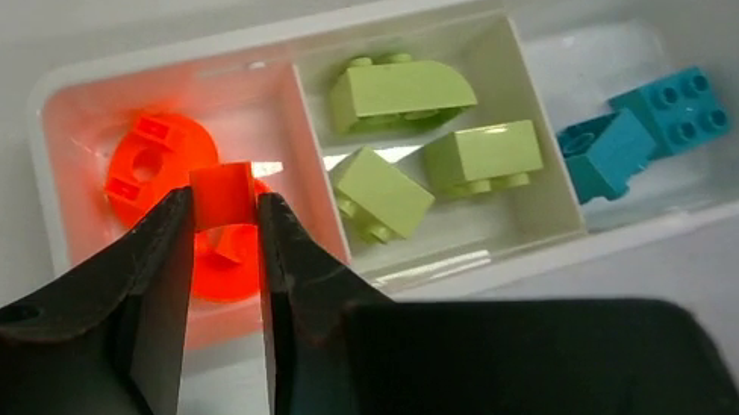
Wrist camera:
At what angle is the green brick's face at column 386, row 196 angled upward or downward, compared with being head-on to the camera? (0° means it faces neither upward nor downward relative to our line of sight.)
7° up

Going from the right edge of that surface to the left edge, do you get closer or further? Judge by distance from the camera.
closer

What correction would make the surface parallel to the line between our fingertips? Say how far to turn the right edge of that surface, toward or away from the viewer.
turn it 7° toward the viewer

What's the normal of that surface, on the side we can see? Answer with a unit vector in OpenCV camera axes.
[0.30, -0.10, -0.95]

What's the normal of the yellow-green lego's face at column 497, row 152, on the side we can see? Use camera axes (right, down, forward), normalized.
[0.28, -0.08, -0.96]

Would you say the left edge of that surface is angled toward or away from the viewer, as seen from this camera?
toward

